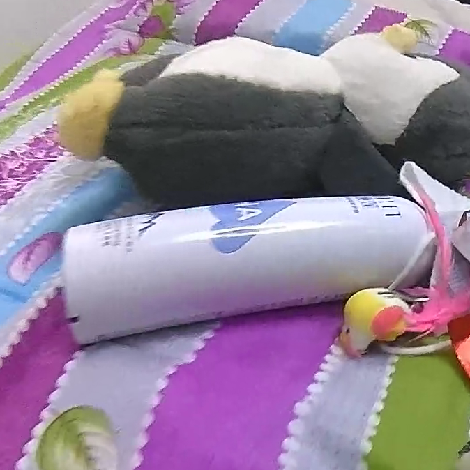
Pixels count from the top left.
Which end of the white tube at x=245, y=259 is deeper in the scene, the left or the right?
the right end
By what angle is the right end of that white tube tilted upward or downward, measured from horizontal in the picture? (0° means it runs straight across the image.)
8 deg upward
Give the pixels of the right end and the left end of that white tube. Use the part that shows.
x=433, y=242 and x=63, y=293
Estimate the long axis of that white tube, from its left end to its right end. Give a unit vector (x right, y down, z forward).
x=0.98, y=-0.08, z=0.16
